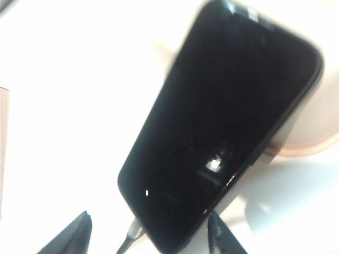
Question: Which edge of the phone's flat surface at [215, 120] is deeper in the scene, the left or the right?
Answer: The left edge

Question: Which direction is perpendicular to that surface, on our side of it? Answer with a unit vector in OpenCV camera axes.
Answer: [-0.63, 0.08, -0.77]

